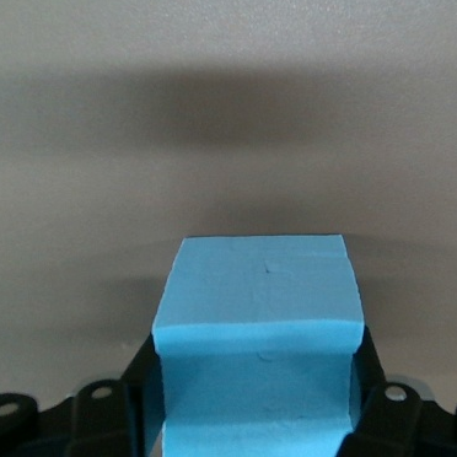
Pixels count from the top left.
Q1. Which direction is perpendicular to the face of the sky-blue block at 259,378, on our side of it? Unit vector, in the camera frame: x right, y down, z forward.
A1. [-0.08, 0.28, -0.96]

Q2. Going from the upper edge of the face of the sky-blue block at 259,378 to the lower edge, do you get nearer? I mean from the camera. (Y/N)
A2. N

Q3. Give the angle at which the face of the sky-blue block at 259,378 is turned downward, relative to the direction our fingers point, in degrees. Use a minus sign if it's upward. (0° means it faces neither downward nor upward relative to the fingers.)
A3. 4

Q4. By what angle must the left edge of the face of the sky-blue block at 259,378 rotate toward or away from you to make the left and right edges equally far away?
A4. turn it toward me by 1°

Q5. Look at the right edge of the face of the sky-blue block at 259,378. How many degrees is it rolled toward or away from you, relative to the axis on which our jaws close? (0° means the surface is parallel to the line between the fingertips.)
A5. away by 3°

